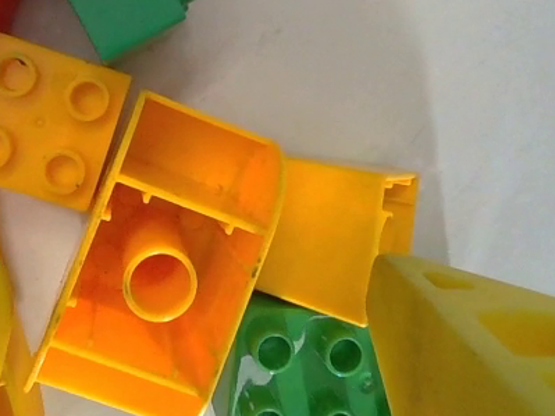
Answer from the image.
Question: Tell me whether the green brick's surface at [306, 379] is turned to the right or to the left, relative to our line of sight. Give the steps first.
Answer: Normal (right, down, forward): x=0.33, y=0.16, z=-0.93
Result: Right.

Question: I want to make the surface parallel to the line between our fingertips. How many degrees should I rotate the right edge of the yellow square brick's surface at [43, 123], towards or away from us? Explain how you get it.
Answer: Normal (right, down, forward): x=0.28, y=0.19, z=-0.94
Line between the fingertips: x=0.99, y=-0.03, z=0.15
Result: Turn it towards us by 7°.

